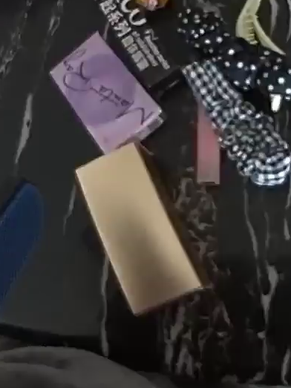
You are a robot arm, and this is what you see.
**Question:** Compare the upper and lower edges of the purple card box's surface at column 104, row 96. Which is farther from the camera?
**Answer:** Upper

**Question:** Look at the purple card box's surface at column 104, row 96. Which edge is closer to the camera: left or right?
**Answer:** Right

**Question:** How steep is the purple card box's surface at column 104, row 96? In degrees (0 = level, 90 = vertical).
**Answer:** 1°

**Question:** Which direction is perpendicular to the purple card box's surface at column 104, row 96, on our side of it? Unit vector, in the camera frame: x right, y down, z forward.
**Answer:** (-0.33, -0.16, -0.93)

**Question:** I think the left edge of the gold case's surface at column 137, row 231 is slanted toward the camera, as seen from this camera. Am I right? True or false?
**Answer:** False

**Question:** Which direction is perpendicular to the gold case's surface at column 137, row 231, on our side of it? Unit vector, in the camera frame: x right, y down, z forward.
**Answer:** (-0.31, -0.18, -0.93)

